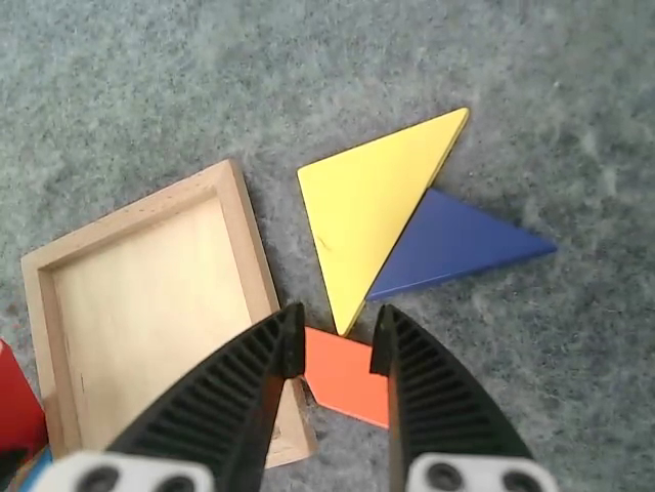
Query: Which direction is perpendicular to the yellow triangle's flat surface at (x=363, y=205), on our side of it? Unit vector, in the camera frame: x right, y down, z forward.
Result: [-0.31, -0.10, -0.95]
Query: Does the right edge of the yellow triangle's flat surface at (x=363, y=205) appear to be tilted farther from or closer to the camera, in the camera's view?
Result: closer to the camera
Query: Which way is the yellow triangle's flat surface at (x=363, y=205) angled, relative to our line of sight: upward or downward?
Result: upward
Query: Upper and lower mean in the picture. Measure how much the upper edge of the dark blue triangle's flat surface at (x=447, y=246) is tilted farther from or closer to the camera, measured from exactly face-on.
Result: 8 degrees farther from the camera
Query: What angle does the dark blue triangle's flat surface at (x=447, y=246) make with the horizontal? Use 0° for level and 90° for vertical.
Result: 2 degrees
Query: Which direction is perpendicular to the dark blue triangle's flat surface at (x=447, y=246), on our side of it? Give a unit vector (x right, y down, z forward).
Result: [-0.35, -0.14, -0.93]
